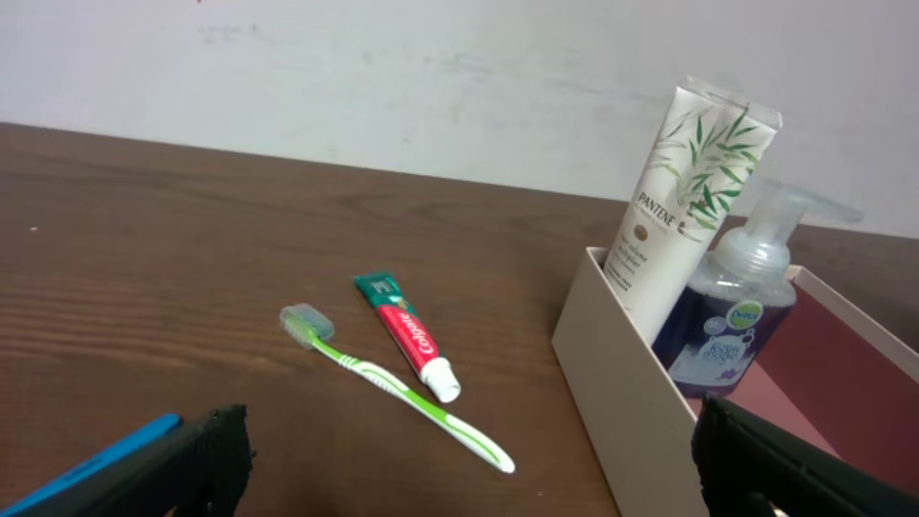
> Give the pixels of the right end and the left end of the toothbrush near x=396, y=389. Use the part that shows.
x=516, y=466 and x=279, y=313
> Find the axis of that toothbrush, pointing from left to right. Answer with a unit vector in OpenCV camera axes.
[0.84, 0.41, -0.37]
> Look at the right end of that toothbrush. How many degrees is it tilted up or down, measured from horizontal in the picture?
33° down
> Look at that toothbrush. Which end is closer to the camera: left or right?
right
